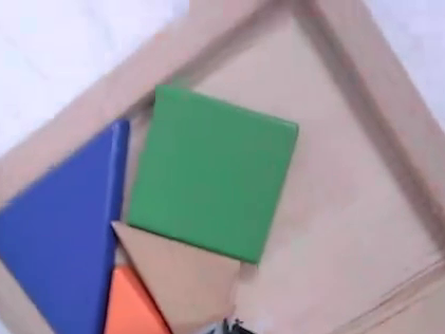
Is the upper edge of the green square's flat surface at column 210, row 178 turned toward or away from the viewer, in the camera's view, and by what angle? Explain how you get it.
Normal (right, down, forward): x=-0.13, y=-0.06, z=-0.99
Result: 2 degrees away from the viewer
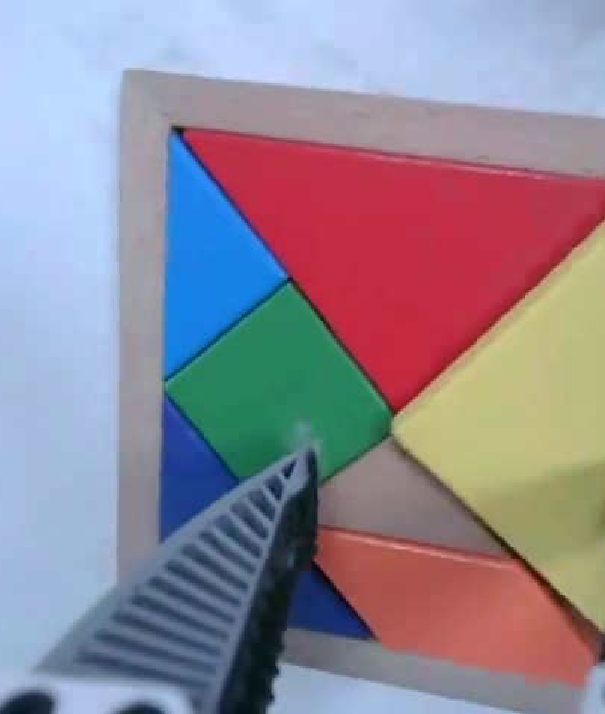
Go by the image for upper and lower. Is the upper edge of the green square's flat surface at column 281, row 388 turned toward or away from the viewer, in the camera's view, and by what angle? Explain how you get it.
Normal (right, down, forward): x=-0.22, y=0.23, z=-0.95
Result: 16 degrees toward the viewer
